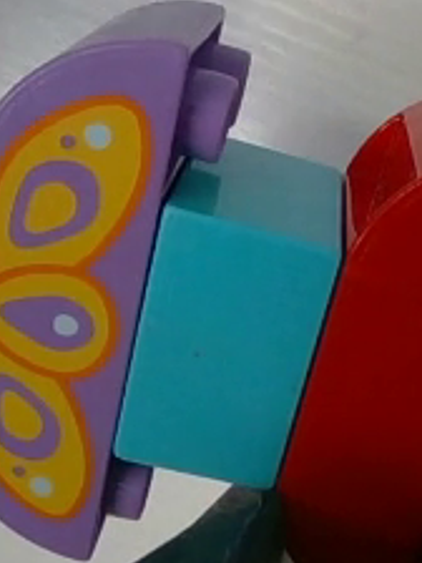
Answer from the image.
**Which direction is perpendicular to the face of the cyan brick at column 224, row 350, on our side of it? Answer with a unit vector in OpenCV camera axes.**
x=-0.11, y=0.38, z=-0.92

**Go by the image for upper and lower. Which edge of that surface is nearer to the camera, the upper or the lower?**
The upper edge

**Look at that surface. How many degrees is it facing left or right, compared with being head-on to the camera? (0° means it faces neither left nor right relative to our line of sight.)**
6° left

